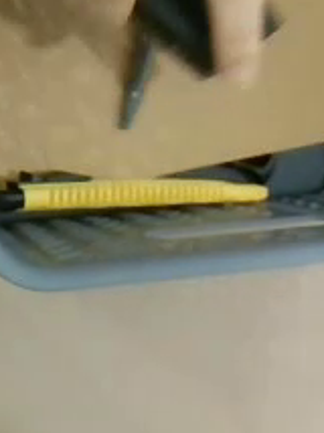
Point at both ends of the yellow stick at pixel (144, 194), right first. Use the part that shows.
(266, 192) and (21, 198)

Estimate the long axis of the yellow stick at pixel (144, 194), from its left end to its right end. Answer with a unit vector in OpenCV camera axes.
x=0.88, y=-0.04, z=0.48

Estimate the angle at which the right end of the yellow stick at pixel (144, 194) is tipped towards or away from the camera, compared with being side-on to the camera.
Away by 28 degrees.

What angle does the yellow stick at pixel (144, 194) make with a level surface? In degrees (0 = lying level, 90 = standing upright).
6 degrees.

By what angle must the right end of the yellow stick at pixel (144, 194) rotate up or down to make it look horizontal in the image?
Turn it down by 1 degree.

